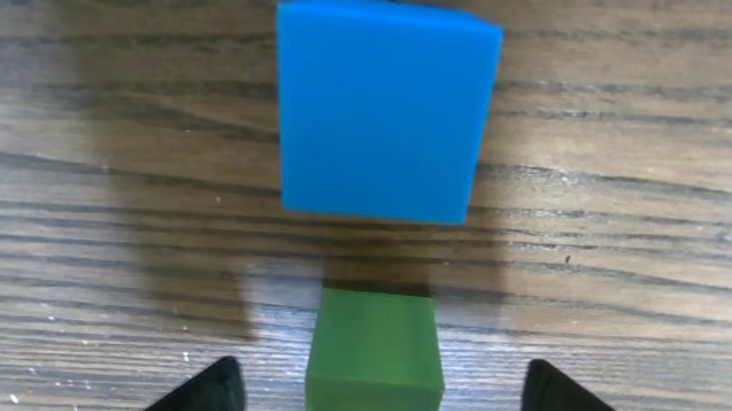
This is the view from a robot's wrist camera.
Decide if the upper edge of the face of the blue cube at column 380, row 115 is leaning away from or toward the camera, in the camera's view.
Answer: toward the camera
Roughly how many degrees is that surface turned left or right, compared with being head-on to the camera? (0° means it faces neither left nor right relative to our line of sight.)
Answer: 0 degrees
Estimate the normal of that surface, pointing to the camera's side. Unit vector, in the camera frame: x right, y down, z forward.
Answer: (-0.03, 0.45, -0.89)
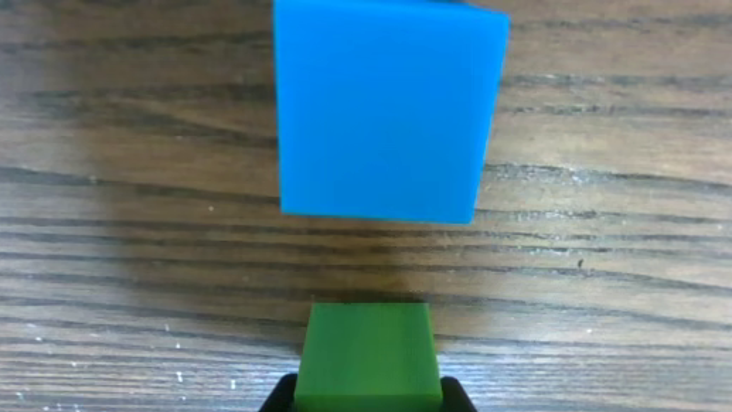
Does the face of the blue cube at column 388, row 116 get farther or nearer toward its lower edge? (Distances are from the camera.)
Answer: farther
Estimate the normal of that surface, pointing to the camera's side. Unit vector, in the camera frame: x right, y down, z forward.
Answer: (-0.05, 0.32, -0.95)
